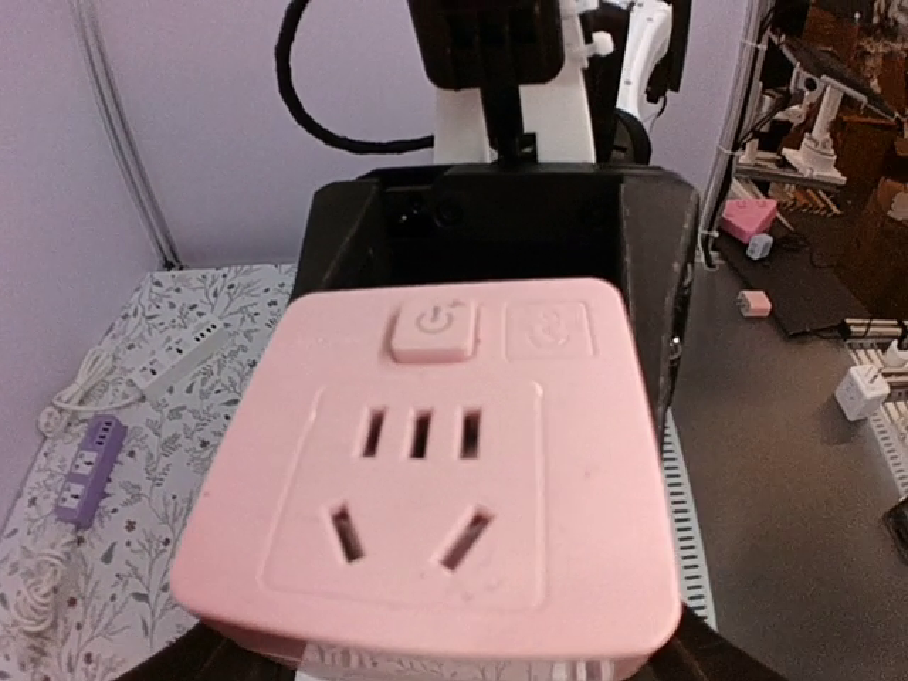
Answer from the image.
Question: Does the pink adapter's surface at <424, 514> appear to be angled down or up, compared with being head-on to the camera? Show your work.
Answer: Normal (right, down, forward): x=-0.12, y=-0.72, z=-0.68
Result: Up

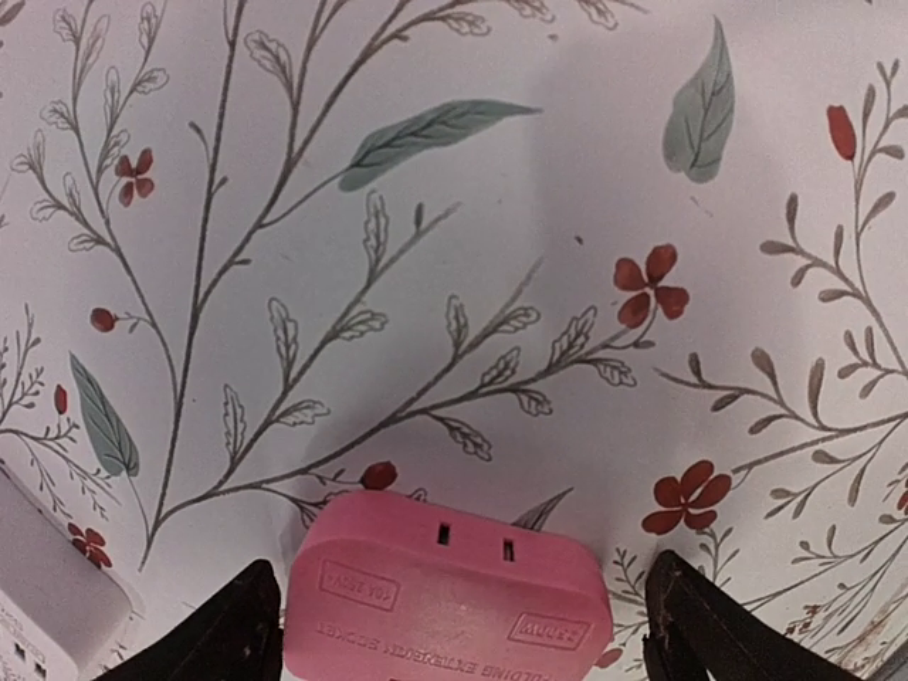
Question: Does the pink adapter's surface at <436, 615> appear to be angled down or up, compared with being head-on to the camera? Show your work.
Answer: Normal (right, down, forward): x=-0.05, y=0.14, z=-0.99
Result: Down

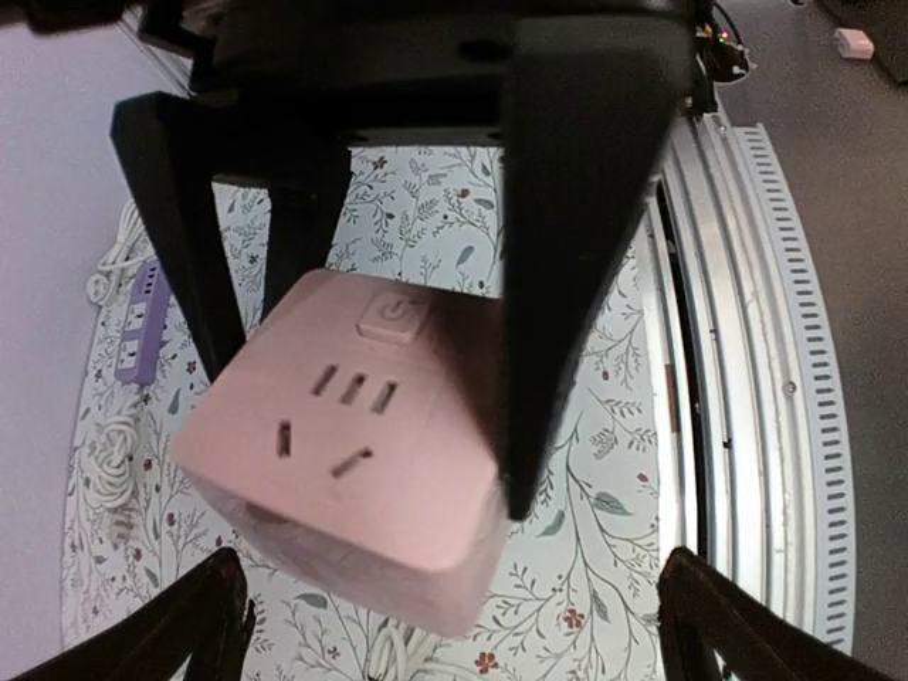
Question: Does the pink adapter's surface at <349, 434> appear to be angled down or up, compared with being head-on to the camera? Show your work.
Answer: Normal (right, down, forward): x=-0.04, y=-0.60, z=-0.80
Result: Up

